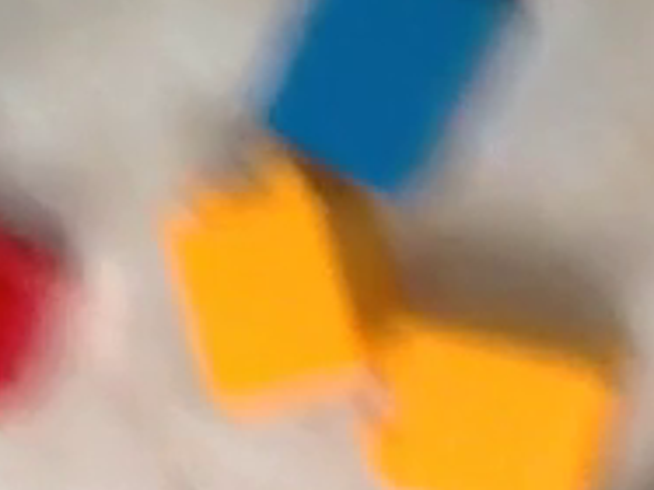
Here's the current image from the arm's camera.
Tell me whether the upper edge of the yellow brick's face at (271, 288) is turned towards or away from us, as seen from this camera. towards us
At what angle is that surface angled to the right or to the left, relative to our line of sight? 24 degrees to the left
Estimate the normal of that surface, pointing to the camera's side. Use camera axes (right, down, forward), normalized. (-0.37, 0.14, -0.92)
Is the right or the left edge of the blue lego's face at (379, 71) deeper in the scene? the left edge
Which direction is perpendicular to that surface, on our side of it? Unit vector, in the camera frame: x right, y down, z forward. (-0.34, 0.09, -0.94)
